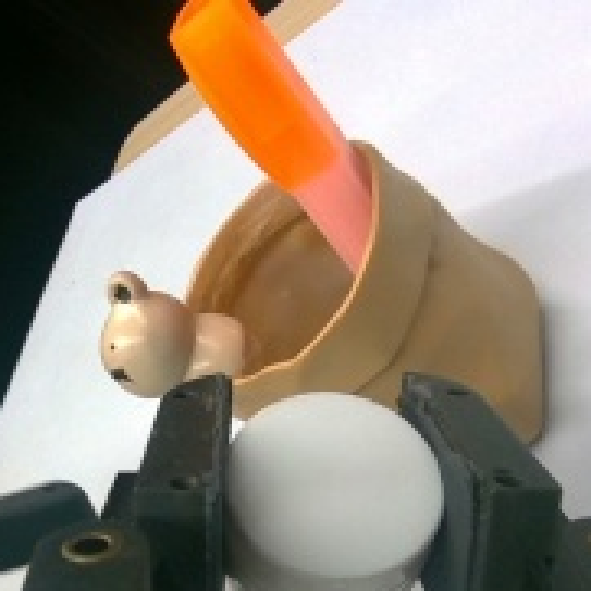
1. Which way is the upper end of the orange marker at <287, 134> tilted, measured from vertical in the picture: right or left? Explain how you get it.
Ends: upper <185, 3>; lower <380, 254>
Result: Left.
